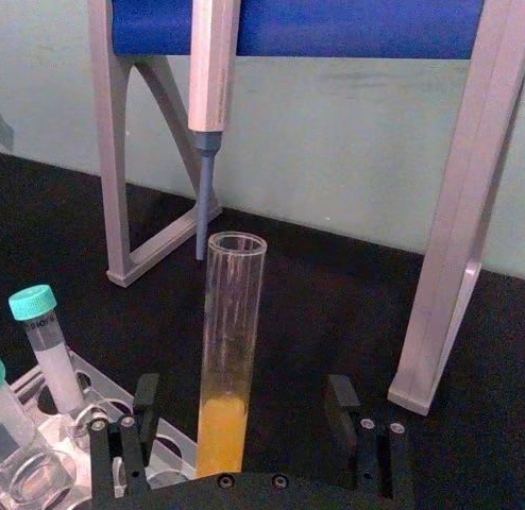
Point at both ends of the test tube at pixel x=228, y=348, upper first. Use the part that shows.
x=237, y=232 and x=217, y=478
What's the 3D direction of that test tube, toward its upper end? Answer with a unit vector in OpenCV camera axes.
x=0.10, y=-0.92, z=-0.39
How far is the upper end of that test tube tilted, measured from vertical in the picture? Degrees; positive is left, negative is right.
-5
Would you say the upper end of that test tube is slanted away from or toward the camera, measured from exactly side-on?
toward
